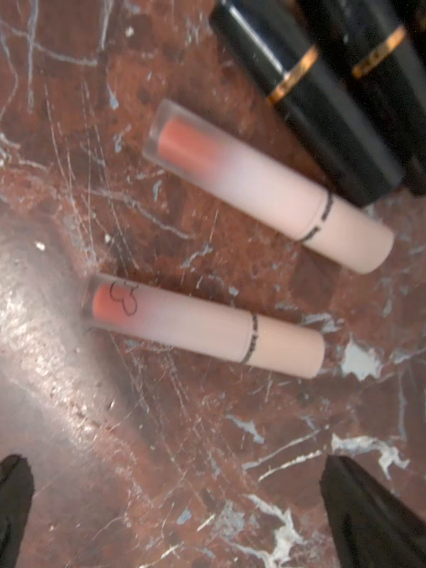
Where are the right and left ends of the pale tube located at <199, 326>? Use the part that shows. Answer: <322, 361> and <85, 293>
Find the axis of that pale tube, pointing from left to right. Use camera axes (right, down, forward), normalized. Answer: [0.94, 0.26, 0.20]
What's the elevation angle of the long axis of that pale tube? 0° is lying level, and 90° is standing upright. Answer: 2 deg.
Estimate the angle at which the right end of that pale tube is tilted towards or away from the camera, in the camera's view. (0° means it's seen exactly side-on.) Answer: Away from the camera by 12 deg.
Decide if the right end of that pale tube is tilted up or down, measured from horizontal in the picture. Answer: Down.
